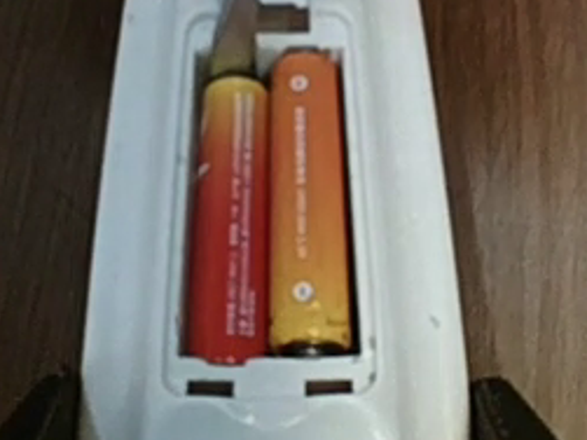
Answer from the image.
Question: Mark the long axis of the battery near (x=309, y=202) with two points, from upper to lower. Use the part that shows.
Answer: (x=304, y=52) and (x=312, y=353)

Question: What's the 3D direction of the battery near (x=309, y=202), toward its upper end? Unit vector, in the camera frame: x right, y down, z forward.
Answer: x=-0.02, y=-0.92, z=0.40

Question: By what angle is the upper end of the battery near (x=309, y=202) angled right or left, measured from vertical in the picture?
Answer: 2 deg left

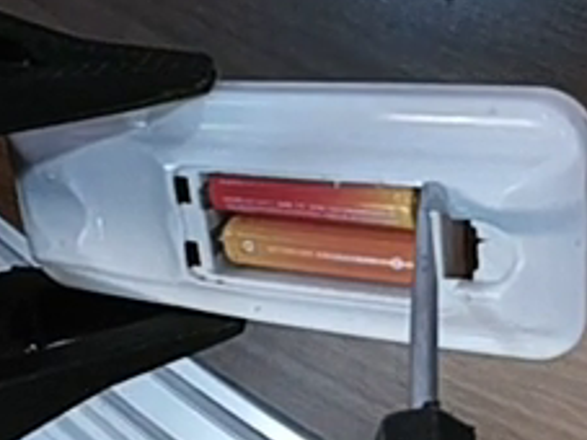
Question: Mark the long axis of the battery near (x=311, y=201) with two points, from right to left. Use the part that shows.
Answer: (x=416, y=209) and (x=207, y=193)

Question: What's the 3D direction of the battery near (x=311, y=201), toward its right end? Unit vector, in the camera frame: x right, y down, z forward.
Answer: x=0.88, y=0.08, z=-0.47

